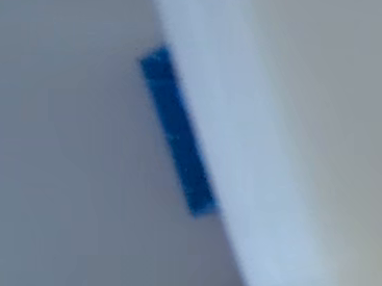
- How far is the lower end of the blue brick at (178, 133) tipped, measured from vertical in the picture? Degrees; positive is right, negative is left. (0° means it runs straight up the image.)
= 18
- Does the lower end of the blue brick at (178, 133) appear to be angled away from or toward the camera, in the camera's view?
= Toward
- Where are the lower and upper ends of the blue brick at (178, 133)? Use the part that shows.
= (205, 214) and (151, 48)
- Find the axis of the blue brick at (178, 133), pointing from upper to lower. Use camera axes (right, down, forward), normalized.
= (0.25, 0.95, -0.17)
